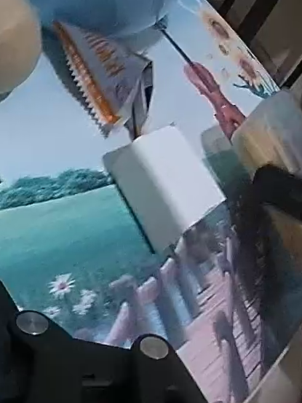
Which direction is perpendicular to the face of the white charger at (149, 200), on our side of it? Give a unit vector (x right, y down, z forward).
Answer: [-0.53, 0.24, -0.81]
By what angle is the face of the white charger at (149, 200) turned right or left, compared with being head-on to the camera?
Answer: 34° left.
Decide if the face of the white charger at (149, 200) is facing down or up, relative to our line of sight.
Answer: Down.
